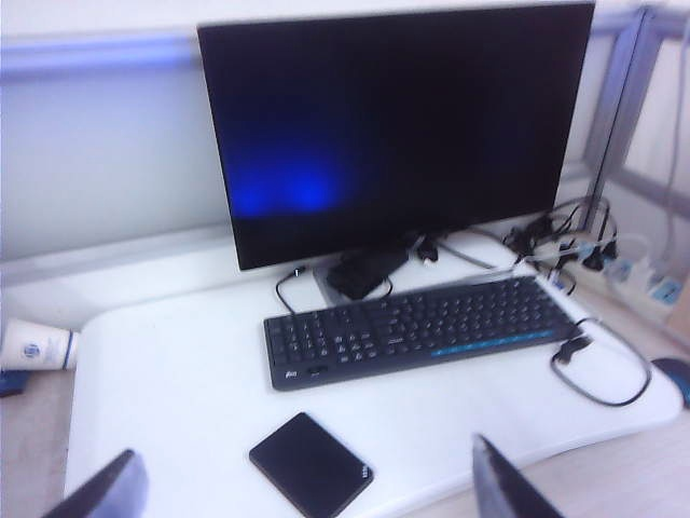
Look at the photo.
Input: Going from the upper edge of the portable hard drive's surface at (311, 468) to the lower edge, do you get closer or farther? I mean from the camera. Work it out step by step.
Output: Normal (right, down, forward): x=-0.01, y=-0.84, z=-0.55
Result: closer
